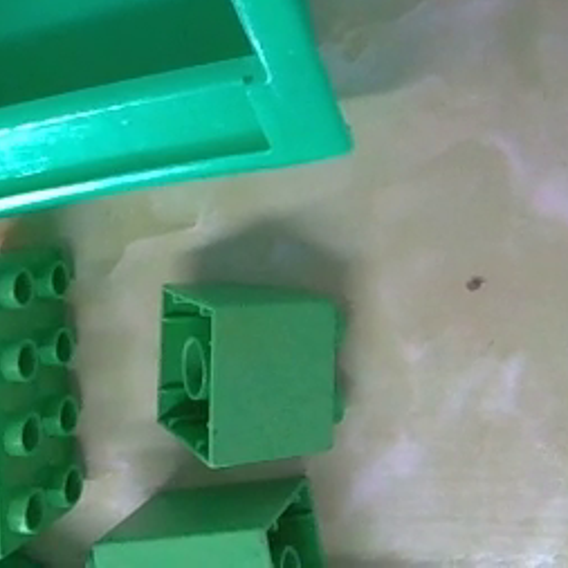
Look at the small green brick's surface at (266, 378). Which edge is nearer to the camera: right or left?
Left.
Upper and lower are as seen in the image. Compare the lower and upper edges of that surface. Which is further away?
Lower.
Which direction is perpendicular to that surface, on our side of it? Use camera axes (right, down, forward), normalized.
[0.45, 0.14, -0.88]
